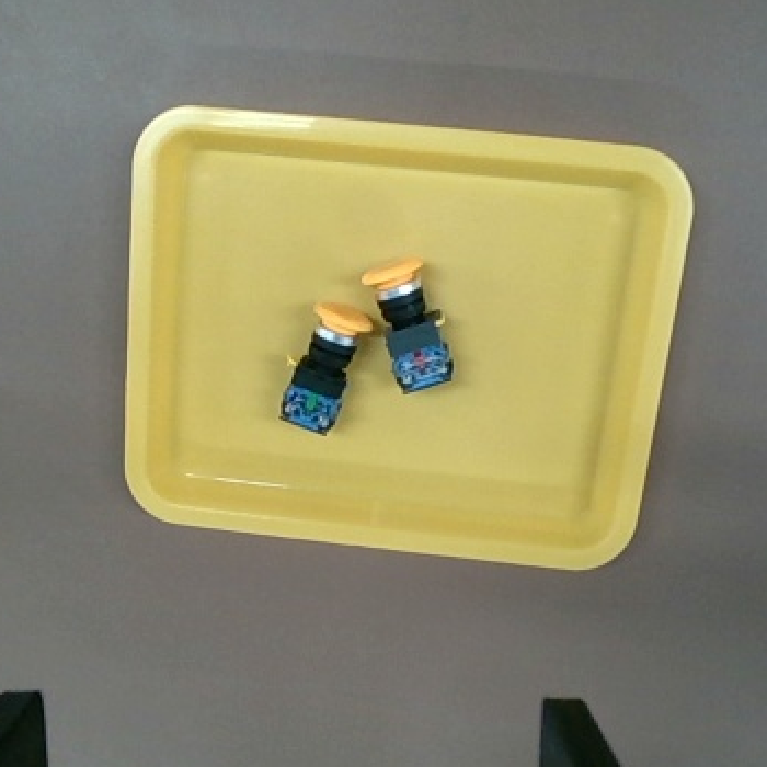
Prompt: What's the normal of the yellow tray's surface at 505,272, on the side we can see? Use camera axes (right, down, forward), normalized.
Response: x=-0.06, y=0.21, z=-0.98

